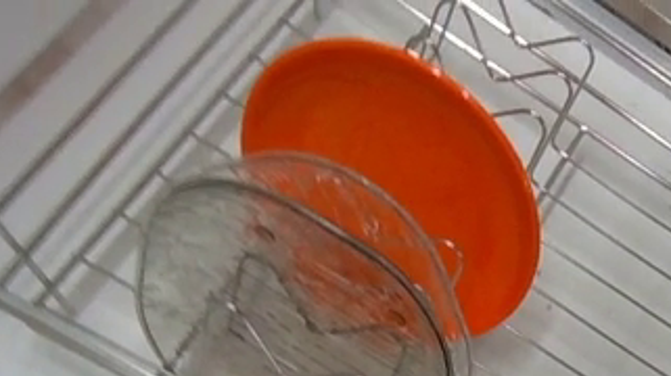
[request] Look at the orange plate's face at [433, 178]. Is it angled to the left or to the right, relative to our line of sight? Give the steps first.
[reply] Normal (right, down, forward): x=-0.49, y=0.45, z=-0.75
Result: left
